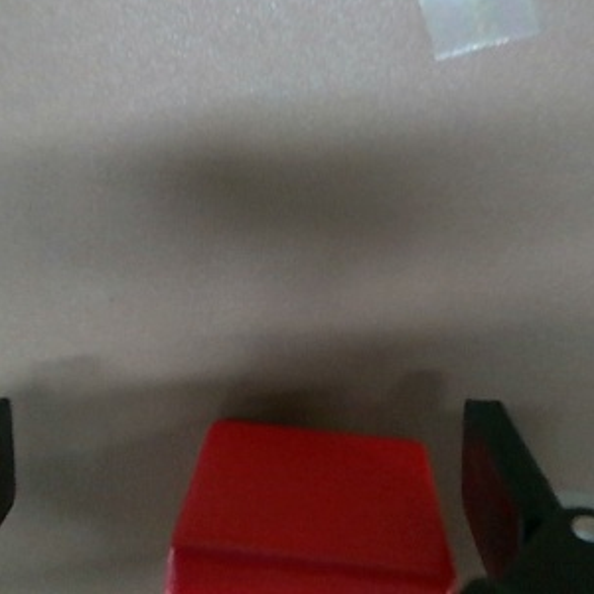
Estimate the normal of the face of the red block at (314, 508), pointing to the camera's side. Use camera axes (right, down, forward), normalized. x=0.09, y=-0.94, z=-0.32
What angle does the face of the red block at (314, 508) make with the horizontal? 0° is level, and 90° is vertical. 87 degrees
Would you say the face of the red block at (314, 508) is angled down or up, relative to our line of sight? up
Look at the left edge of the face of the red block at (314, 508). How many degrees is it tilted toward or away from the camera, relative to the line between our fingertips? toward the camera by 6 degrees
